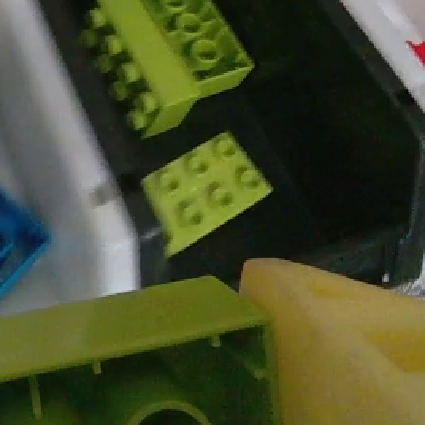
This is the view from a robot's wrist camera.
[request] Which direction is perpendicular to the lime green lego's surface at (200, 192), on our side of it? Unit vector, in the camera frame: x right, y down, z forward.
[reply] [0.37, -0.31, -0.88]
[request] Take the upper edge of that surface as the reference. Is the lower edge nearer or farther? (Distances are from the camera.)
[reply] nearer
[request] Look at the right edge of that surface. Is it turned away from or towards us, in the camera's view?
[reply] away
